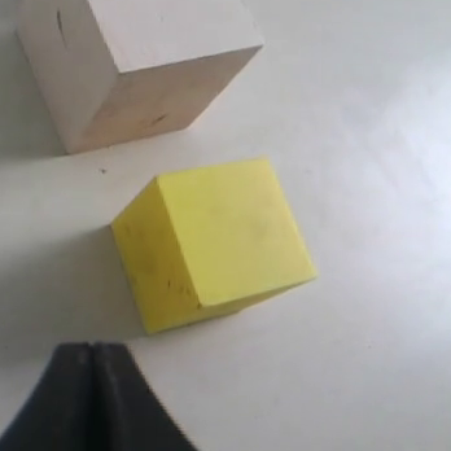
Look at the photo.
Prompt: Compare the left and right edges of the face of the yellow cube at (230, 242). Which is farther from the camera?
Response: The right edge.

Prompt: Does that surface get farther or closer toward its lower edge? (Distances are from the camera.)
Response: Closer.

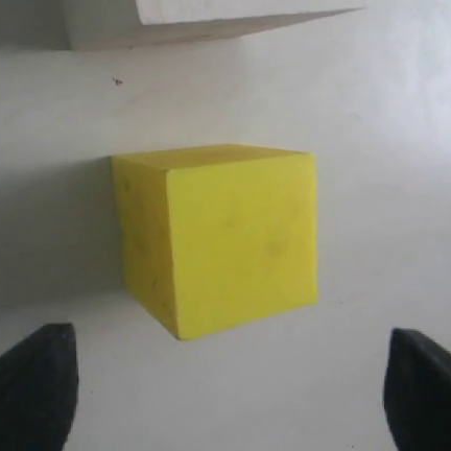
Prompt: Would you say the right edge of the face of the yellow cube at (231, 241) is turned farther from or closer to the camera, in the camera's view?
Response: Farther from the camera.

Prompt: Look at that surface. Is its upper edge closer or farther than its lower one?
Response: Closer.

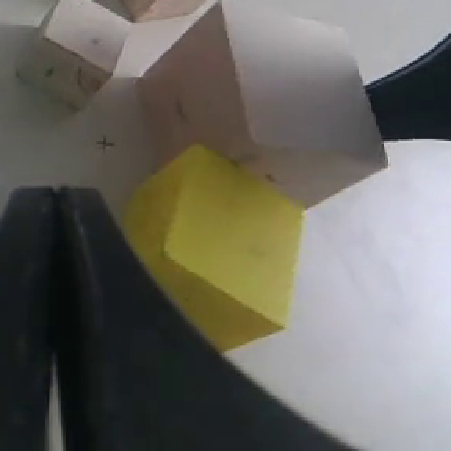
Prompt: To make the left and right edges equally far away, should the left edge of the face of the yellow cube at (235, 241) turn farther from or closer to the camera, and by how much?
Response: Turn it farther from the camera by 37 deg.

